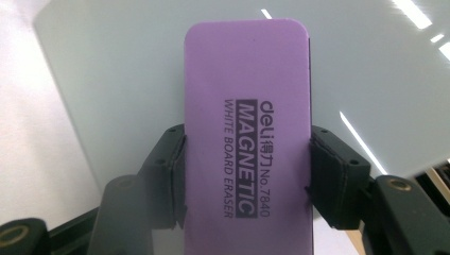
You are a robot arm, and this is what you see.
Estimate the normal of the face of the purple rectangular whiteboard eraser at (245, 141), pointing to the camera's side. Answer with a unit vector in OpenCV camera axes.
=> [-0.06, -0.05, -1.00]
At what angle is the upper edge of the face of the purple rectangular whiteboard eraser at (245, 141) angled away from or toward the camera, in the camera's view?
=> 0 degrees
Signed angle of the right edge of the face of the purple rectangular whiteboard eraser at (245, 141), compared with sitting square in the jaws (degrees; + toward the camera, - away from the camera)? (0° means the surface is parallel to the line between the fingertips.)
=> 4
